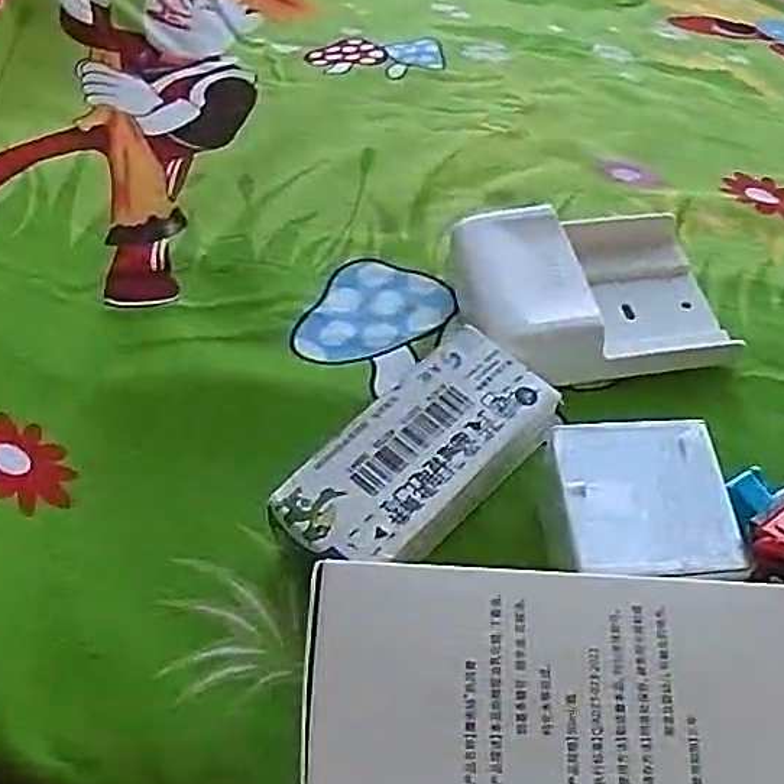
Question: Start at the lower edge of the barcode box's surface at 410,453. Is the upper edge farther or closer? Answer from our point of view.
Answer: Farther.

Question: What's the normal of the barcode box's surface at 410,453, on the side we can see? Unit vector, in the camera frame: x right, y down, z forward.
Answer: [0.03, -0.58, -0.81]

